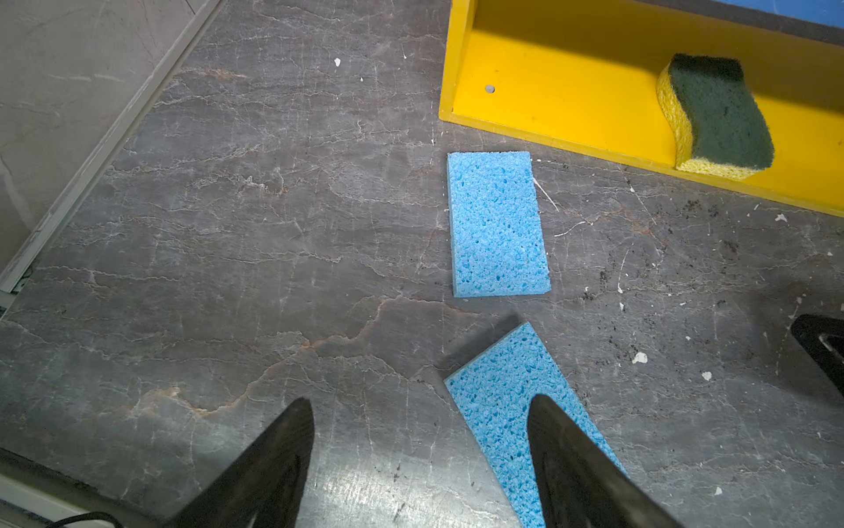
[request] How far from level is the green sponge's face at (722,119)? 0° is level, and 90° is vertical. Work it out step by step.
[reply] Normal (right, down, forward): (0.03, -0.24, -0.97)
Up: (0.04, -0.27, -0.96)
Result: 2°.
